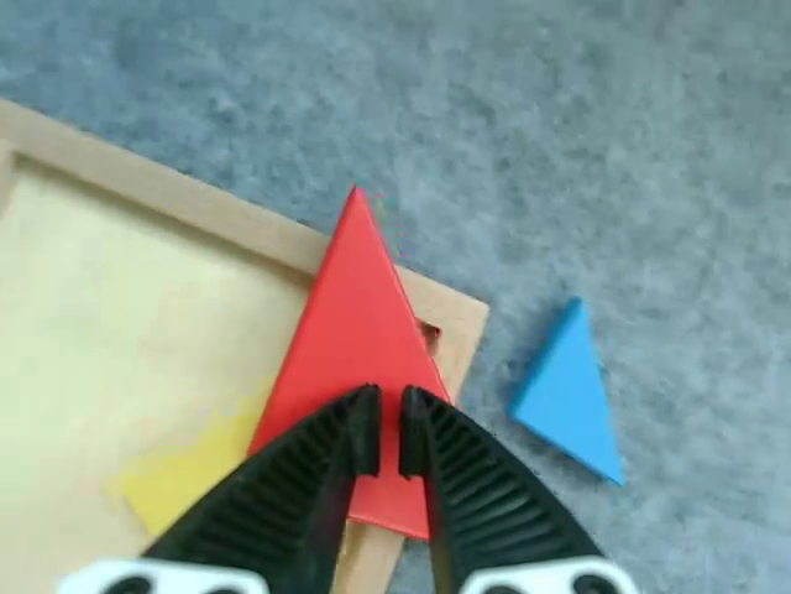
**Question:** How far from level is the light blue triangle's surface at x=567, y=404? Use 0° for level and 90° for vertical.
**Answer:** 2 degrees

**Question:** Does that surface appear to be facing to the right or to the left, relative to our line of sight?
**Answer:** right

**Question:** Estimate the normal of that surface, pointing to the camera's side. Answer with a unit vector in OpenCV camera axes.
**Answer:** x=0.11, y=0.01, z=-0.99

